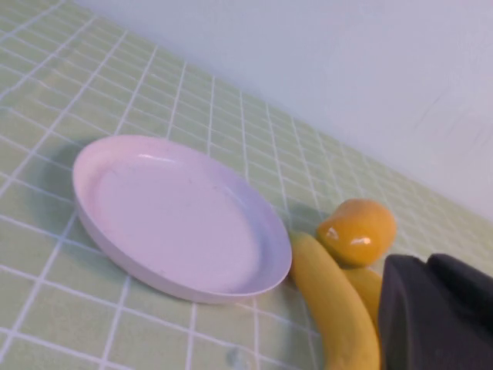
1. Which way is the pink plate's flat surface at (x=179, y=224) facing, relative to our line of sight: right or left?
Right.
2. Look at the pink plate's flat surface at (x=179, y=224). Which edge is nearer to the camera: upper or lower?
The lower edge.
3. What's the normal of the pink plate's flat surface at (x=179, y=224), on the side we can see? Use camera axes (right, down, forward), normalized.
(0.47, -0.76, -0.44)
